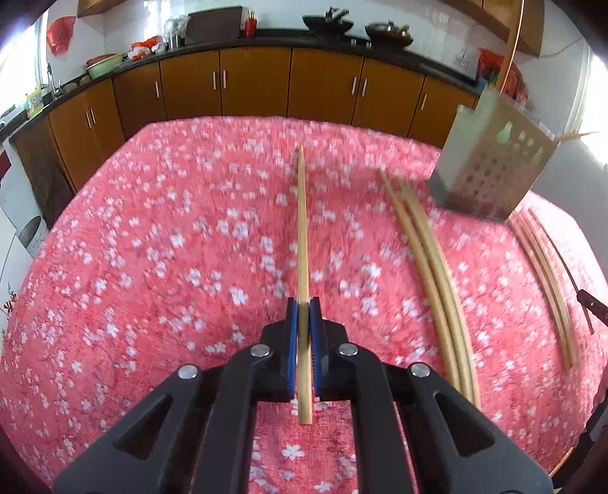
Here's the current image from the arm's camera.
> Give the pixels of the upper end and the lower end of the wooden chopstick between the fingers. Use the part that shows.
300,146 and 305,424
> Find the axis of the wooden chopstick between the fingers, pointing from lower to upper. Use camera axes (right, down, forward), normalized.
x=-0.02, y=-0.75, z=0.66
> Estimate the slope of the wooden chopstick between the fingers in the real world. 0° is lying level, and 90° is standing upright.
2 deg.
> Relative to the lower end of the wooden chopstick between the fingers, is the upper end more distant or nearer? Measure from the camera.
More distant.
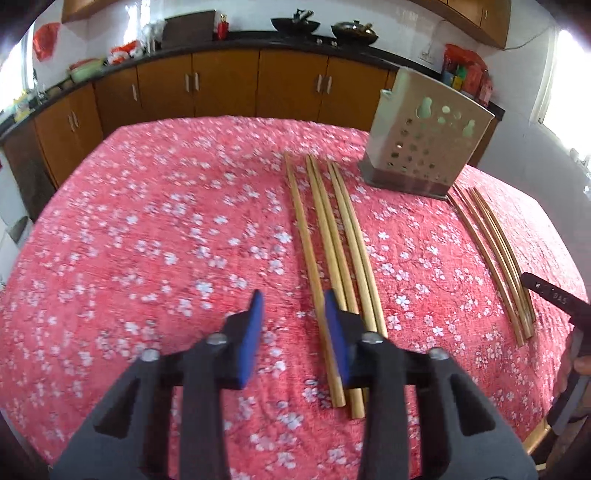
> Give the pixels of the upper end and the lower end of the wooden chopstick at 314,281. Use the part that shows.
286,155 and 339,407
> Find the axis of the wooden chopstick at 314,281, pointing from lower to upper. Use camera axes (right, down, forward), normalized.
x=-0.14, y=-0.78, z=0.61
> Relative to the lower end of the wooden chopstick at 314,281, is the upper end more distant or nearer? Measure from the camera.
More distant.
